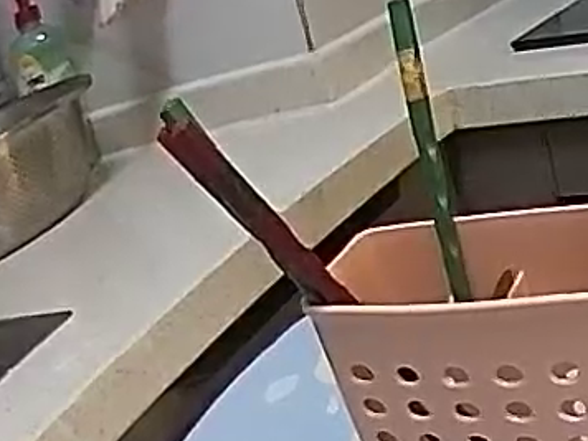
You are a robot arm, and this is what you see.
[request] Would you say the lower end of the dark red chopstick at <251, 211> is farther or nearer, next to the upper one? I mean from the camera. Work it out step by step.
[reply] Ends: lower <346, 312>; upper <160, 109>
Axis, upper to lower (right, down, forward): x=0.64, y=0.69, z=0.34
Result: Farther
